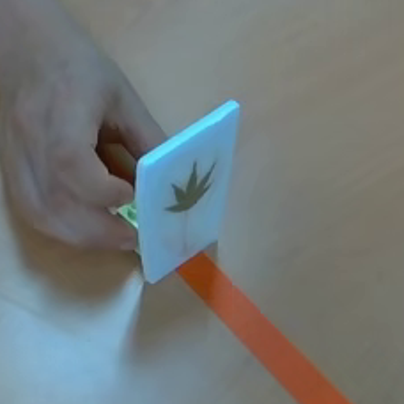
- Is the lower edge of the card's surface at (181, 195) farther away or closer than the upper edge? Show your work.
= Normal (right, down, forward): x=0.69, y=0.57, z=-0.44
Result: Farther away
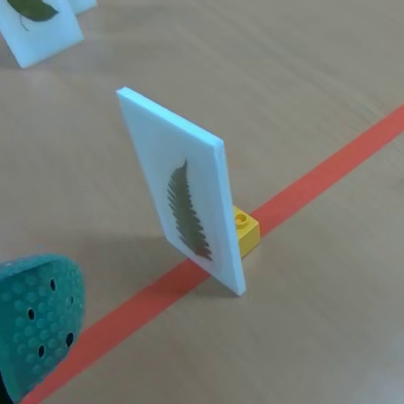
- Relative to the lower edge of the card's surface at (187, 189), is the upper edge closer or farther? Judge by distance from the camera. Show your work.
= Normal (right, down, forward): x=-0.72, y=0.57, z=-0.39
Result: Closer
